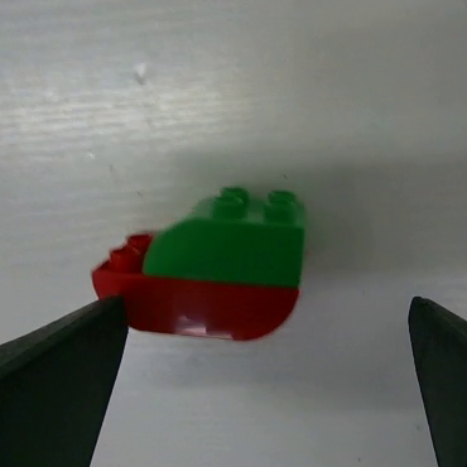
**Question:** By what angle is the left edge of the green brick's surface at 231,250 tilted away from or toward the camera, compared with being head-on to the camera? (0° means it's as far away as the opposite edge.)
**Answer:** 9° away

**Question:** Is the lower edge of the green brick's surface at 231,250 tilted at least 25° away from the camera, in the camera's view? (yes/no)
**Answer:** no

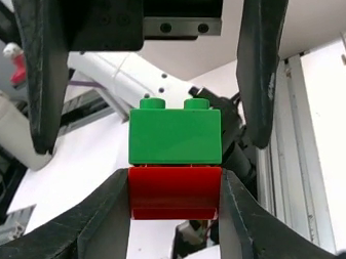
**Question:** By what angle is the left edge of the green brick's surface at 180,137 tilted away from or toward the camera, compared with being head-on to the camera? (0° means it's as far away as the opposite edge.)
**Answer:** 2° toward

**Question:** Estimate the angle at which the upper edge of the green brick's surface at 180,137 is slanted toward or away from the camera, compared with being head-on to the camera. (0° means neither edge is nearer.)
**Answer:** 2° away

